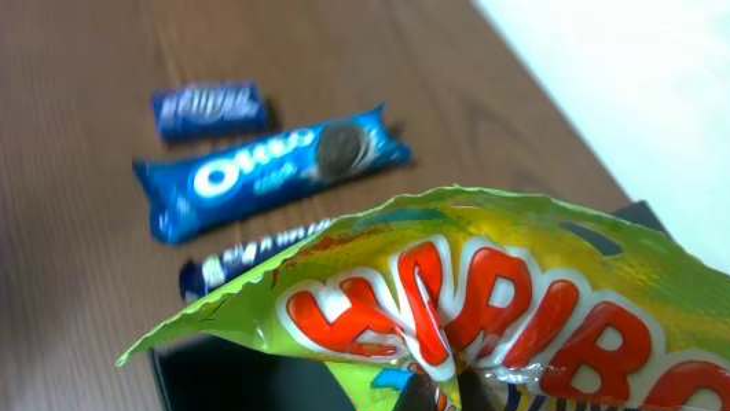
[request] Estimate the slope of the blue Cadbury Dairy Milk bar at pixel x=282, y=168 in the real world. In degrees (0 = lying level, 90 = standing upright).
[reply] 4 deg
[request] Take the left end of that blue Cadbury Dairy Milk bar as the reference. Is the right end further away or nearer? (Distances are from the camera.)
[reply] Further away
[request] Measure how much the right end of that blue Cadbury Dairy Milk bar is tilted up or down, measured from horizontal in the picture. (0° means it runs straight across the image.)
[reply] Up by 18 deg
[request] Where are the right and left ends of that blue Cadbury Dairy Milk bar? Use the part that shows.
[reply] x=403, y=130 and x=143, y=213
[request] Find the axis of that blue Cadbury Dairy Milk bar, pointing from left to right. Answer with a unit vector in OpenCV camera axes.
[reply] [0.90, -0.35, 0.28]
